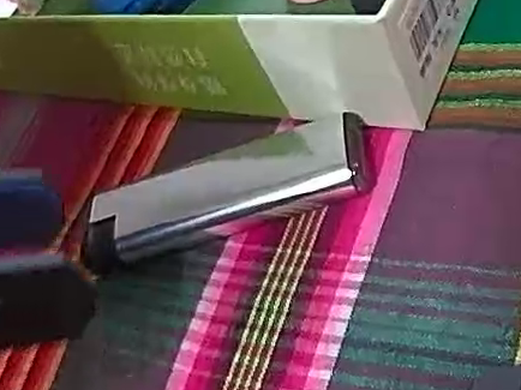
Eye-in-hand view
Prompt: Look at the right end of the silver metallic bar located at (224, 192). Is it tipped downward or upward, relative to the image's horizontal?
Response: Up

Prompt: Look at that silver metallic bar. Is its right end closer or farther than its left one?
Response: Closer

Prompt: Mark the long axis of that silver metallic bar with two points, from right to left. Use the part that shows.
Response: (370, 142) and (82, 243)

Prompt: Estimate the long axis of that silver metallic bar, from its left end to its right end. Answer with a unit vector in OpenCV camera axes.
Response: (0.91, -0.30, -0.28)

